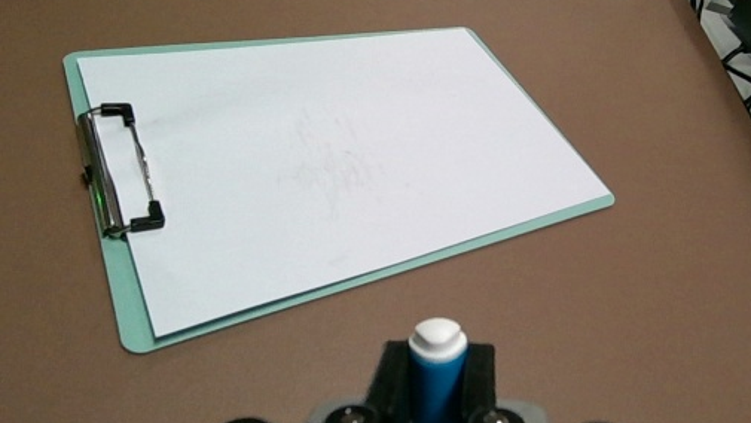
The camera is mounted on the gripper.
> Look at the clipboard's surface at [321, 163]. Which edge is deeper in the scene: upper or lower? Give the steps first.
Normal (right, down, forward): [0.16, -0.65, -0.74]
Result: upper
